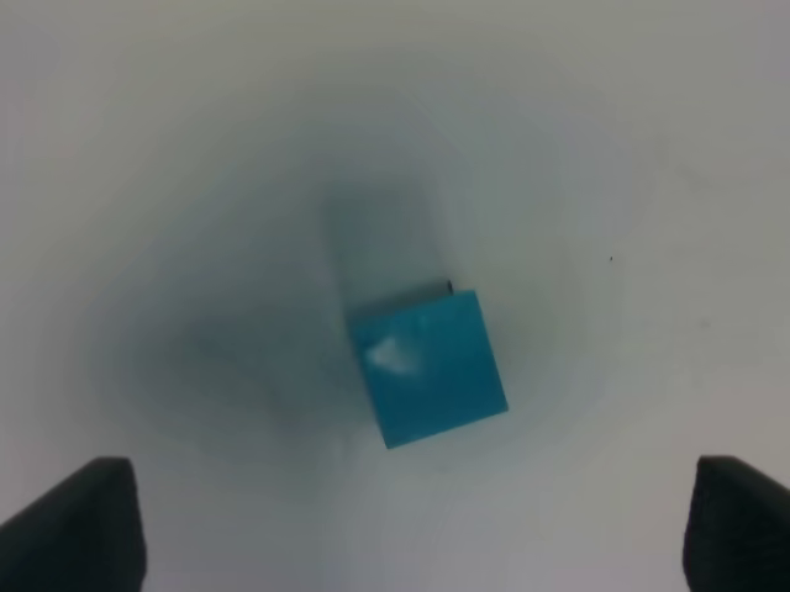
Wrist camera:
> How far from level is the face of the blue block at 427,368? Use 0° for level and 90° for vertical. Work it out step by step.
Normal (right, down, forward): (0.08, 0.02, -1.00)
Up: (0.08, 0.00, -1.00)
Result: 1 deg
